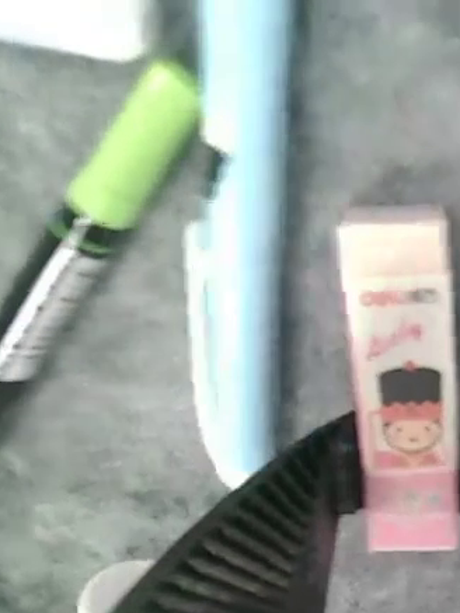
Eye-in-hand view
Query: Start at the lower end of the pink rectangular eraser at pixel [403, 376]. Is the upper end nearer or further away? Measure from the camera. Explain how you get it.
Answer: Ends: upper [391, 207]; lower [415, 552]
Axis, lower to upper (right, down, forward): [-0.17, -0.90, -0.40]
Result: nearer
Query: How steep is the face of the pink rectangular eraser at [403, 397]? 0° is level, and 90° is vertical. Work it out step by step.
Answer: Normal (right, down, forward): [-0.32, 0.44, -0.84]
Up: [-0.32, 0.36, -0.88]
Result: 5 deg
